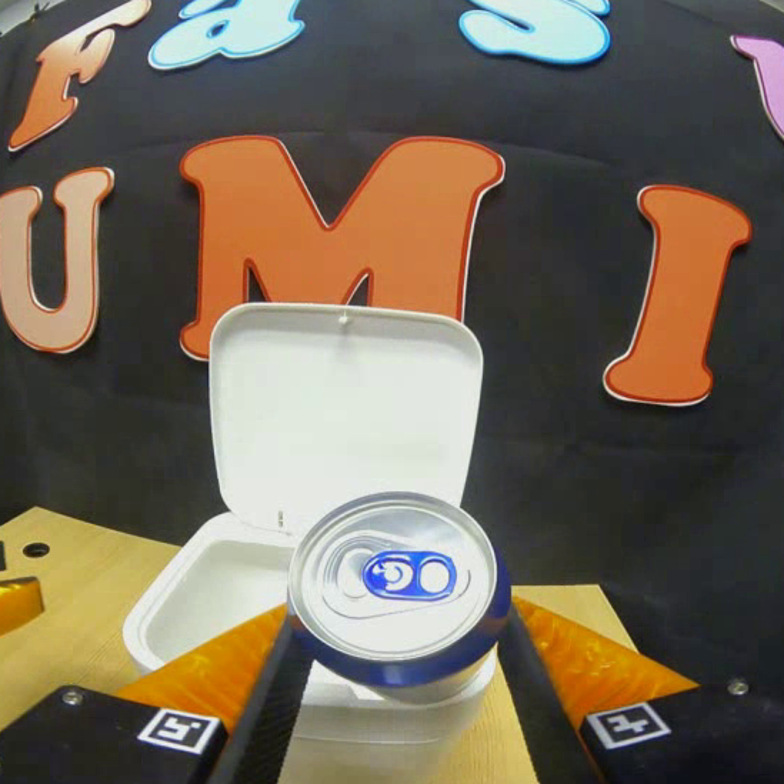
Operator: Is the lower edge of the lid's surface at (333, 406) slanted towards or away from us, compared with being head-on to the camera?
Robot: away
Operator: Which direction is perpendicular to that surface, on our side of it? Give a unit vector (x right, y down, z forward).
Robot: (-0.03, 0.29, -0.96)
